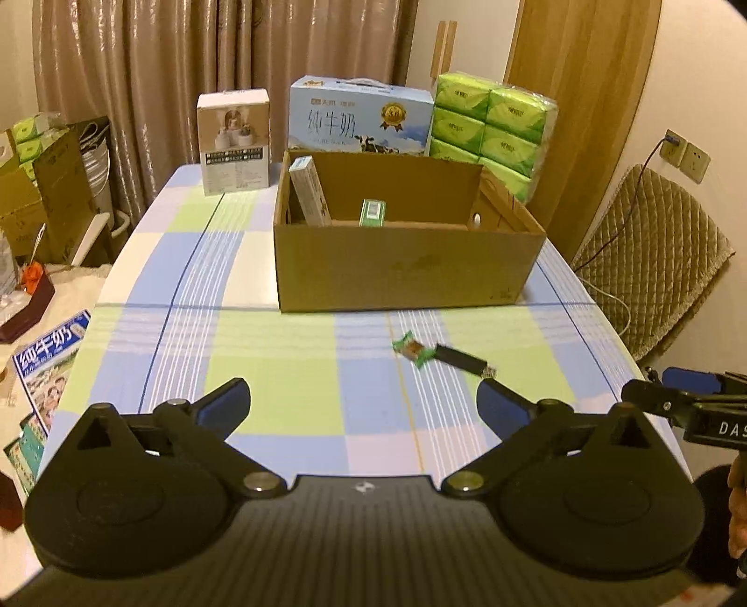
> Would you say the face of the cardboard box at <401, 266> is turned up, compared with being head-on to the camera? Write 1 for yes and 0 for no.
0
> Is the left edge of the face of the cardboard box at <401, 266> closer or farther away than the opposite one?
Closer
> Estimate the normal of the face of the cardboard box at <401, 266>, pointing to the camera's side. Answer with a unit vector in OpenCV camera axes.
[0.15, 0.73, -0.67]
